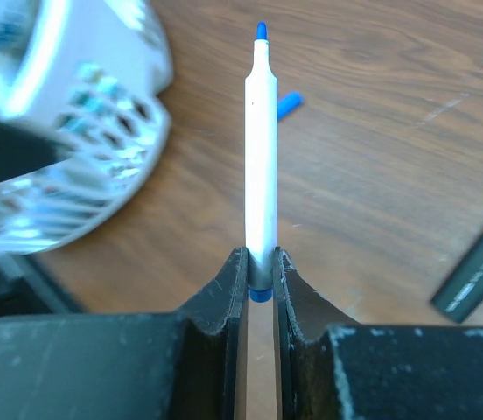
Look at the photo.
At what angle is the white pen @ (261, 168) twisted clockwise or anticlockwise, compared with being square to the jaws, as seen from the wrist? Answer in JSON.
{"direction": "none", "degrees": 0}
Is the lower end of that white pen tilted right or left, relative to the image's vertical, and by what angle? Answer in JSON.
{"direction": "none", "degrees": 0}
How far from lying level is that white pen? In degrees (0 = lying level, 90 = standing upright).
16 degrees
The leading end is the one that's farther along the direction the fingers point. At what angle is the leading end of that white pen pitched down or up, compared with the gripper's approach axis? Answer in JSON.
{"direction": "up", "degrees": 46}
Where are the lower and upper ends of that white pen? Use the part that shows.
(260, 301) and (261, 22)
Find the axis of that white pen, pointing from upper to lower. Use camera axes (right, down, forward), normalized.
[0.00, 1.00, 0.09]
